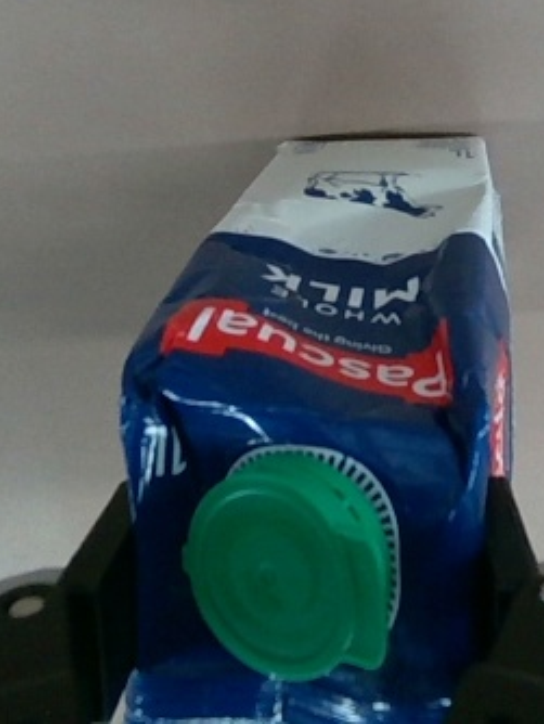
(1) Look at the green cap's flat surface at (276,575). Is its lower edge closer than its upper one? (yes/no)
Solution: No
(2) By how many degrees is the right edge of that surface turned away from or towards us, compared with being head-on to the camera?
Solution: Towards by 23 deg
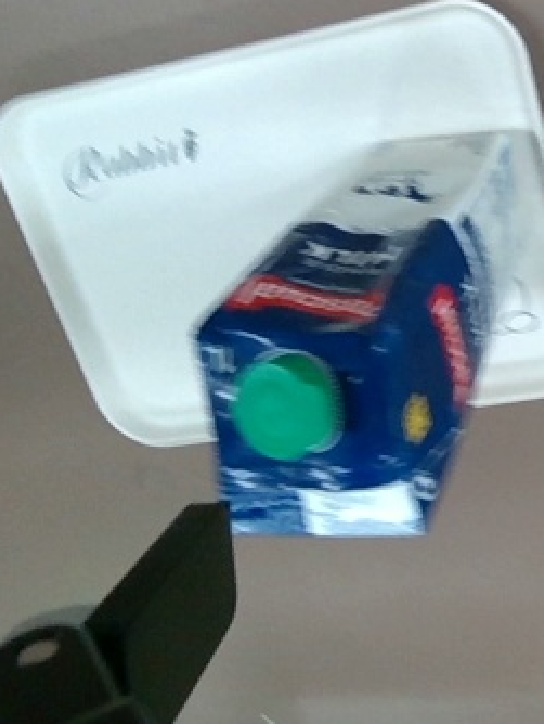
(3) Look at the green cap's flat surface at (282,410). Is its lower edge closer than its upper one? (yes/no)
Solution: No
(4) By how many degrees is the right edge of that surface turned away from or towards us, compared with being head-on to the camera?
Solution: Towards by 27 deg
